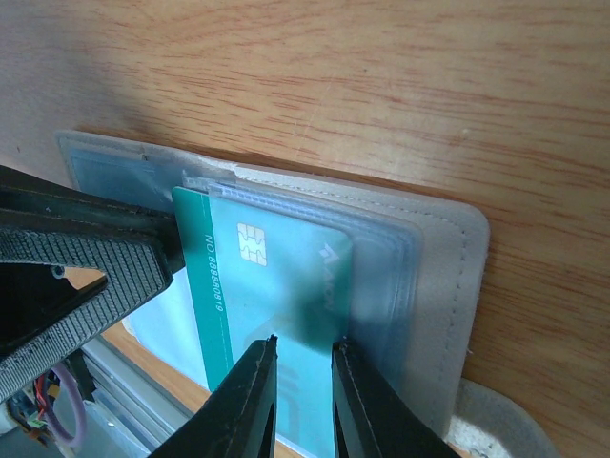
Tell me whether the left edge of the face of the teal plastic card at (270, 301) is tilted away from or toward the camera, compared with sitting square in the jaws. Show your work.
Normal (right, down, forward): [-0.52, 0.41, -0.75]
Line between the fingertips: [1.00, 0.00, 0.00]
Result: away from the camera
